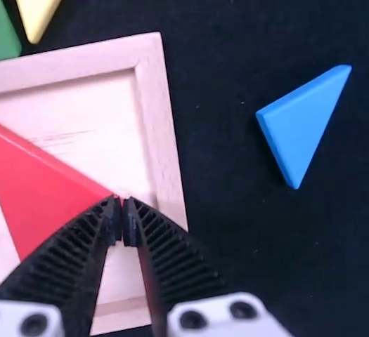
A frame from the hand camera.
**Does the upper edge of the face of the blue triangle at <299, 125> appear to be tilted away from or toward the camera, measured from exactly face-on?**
toward

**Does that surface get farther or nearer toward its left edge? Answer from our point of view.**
nearer

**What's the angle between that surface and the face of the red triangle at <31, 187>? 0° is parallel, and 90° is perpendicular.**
4 degrees

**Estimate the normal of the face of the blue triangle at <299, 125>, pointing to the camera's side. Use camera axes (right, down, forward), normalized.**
x=0.24, y=0.35, z=-0.91

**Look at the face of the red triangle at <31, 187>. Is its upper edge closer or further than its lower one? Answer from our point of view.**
closer

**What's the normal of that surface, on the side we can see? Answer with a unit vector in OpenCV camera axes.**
x=0.20, y=0.40, z=-0.90

